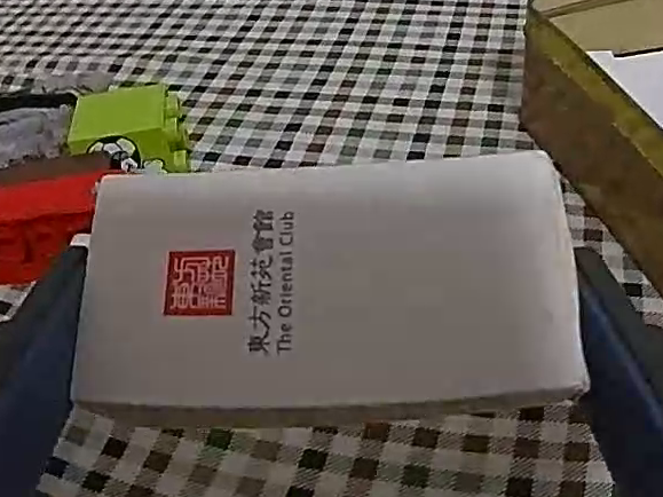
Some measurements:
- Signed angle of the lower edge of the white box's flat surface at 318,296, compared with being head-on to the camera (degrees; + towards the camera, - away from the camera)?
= 19
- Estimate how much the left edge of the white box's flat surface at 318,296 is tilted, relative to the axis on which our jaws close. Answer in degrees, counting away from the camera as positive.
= 7
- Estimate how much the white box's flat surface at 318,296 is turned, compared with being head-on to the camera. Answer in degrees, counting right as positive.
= -7
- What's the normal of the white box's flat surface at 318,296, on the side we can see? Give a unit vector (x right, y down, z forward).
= (-0.10, -0.38, -0.92)
